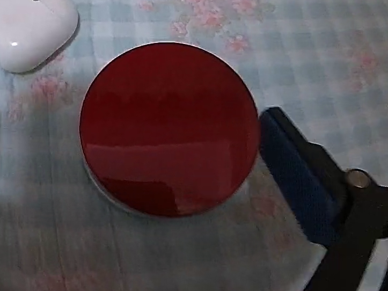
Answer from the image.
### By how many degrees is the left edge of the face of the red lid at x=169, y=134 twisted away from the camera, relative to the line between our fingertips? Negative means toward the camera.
-1

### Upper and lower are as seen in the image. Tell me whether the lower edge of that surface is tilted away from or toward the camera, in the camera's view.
toward the camera

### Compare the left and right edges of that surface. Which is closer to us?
the left edge

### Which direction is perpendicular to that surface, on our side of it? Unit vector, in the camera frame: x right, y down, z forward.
[0.24, -0.15, -0.96]

